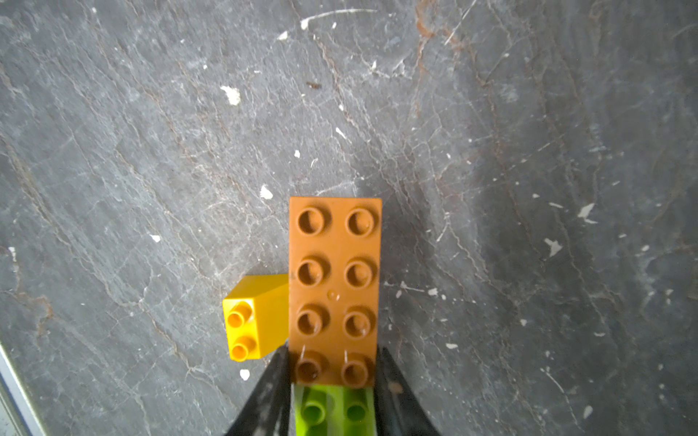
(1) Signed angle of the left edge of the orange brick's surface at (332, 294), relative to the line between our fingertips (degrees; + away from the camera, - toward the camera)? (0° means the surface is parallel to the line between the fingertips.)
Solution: 2
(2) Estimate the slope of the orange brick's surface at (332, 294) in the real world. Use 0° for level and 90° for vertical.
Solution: 7 degrees
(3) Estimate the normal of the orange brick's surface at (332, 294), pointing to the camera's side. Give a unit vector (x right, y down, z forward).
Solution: (0.02, 0.05, -1.00)
